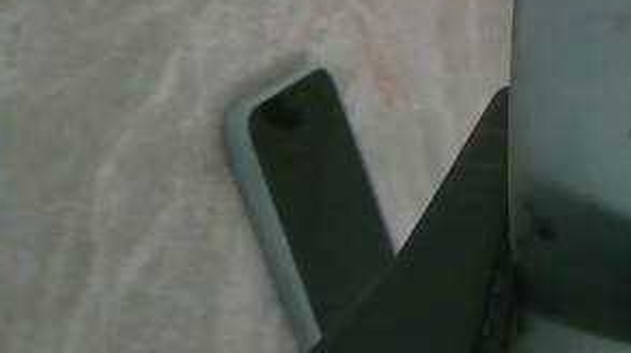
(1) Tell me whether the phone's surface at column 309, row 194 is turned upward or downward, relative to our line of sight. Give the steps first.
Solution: Normal (right, down, forward): x=0.77, y=-0.16, z=-0.62
Result: Upward.
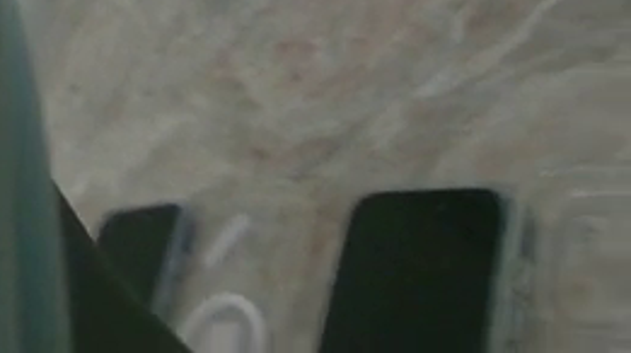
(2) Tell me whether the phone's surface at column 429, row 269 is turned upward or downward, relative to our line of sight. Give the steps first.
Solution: Normal (right, down, forward): x=-0.66, y=-0.48, z=-0.57
Result: Upward.
